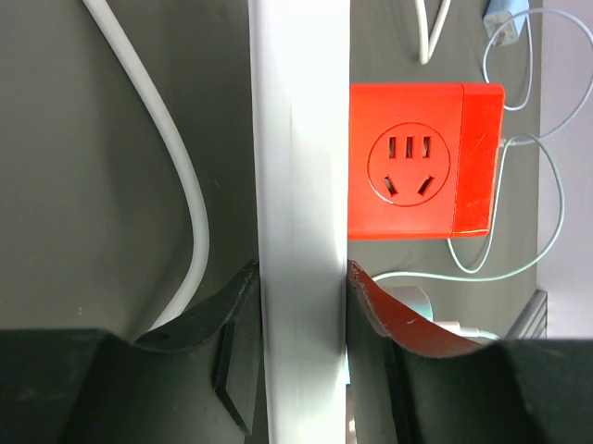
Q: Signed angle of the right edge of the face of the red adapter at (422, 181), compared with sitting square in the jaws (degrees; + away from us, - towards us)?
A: 4
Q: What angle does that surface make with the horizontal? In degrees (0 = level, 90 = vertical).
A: 40°
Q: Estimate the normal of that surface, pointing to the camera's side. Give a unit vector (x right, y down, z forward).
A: (0.04, 0.22, -0.97)
